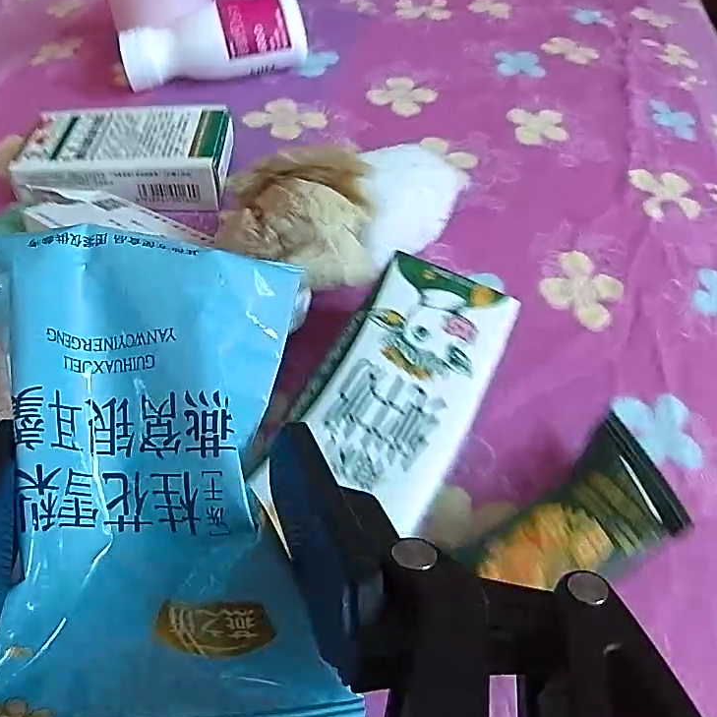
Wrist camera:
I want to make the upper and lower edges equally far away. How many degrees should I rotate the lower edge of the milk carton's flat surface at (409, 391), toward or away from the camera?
turn it away from the camera by 32 deg
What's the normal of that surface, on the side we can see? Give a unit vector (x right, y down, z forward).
(0.12, -0.56, -0.82)
